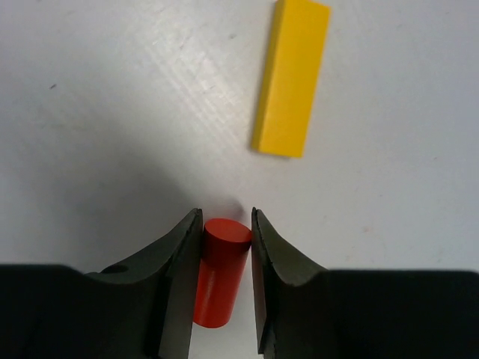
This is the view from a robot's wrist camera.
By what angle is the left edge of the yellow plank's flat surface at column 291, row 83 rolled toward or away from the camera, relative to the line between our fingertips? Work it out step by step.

Normal (right, down, forward): [0.25, 0.20, -0.95]
Line between the fingertips: [1.00, 0.01, 0.00]
Result: 14 degrees toward.

